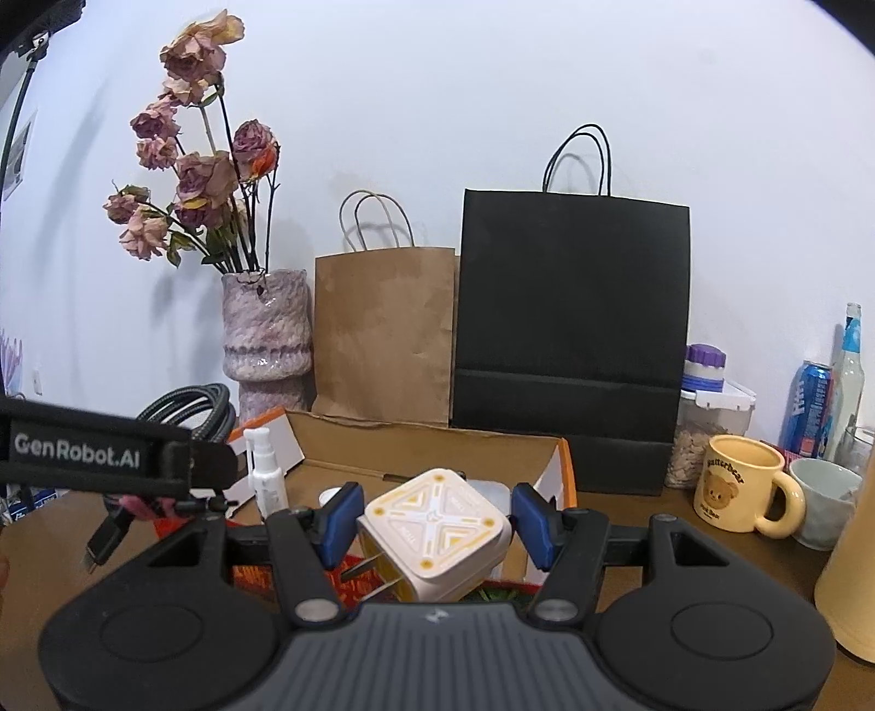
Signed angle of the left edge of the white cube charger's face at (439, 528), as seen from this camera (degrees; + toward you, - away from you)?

5

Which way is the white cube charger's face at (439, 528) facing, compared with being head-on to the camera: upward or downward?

up

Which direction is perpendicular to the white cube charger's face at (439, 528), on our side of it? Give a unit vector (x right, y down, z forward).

x=0.06, y=-0.90, z=-0.44

